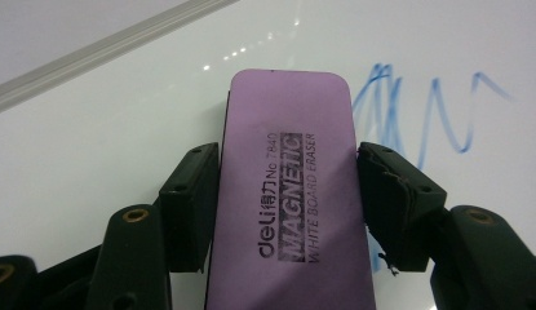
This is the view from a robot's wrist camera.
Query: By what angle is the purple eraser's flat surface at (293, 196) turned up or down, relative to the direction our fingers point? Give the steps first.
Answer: Normal (right, down, forward): [0.02, -0.44, -0.90]
Fingers: [-0.02, -0.30, 0.95]
Result: 43 deg up
